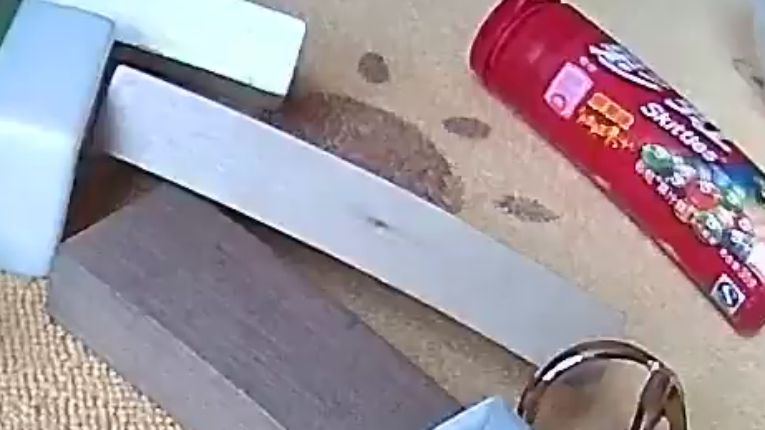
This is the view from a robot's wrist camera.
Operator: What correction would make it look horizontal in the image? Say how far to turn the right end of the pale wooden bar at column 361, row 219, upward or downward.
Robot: Turn it upward by 27°.
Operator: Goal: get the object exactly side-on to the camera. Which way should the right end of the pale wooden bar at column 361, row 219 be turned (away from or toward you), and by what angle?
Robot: Turn it toward me by 4°.
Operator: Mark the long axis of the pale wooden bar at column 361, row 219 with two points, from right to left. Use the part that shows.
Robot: column 608, row 359 and column 102, row 100
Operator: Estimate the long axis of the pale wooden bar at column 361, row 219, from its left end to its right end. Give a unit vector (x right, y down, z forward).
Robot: x=0.90, y=0.43, z=0.08
